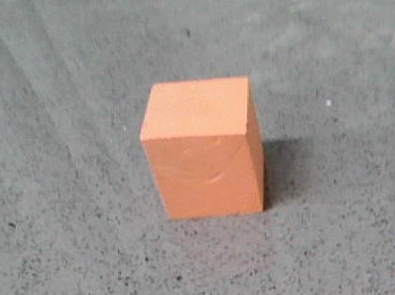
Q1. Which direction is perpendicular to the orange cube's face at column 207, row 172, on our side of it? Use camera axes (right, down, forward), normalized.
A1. x=-0.09, y=0.59, z=-0.81

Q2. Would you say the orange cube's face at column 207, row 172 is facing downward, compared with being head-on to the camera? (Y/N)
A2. Y

